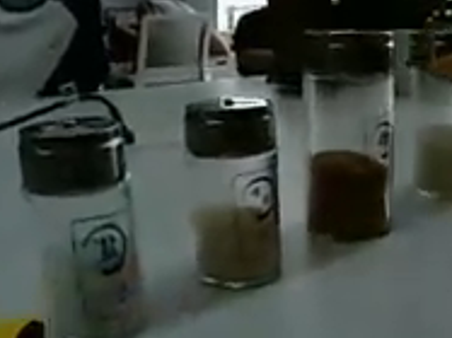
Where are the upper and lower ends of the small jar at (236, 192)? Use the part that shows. (228, 97) and (247, 287)
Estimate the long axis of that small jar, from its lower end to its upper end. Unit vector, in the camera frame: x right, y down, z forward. x=-0.09, y=-0.97, z=-0.22
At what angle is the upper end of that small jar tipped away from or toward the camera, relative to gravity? away by 2°
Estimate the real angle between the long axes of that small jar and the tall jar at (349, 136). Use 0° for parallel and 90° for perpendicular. 4°
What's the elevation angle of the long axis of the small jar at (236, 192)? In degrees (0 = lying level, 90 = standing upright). 87°
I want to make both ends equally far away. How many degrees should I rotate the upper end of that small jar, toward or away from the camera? turn it away from the camera by 16°
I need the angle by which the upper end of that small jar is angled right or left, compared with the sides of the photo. left by 6°
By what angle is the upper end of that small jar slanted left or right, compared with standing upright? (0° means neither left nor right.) left by 2°
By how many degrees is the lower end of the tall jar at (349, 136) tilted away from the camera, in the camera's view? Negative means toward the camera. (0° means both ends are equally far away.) 11
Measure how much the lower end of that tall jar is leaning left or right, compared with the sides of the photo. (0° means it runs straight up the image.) left by 1°
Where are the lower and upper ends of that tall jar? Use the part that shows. (347, 240) and (352, 31)
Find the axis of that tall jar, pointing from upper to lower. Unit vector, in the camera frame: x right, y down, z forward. x=0.02, y=0.97, z=0.24
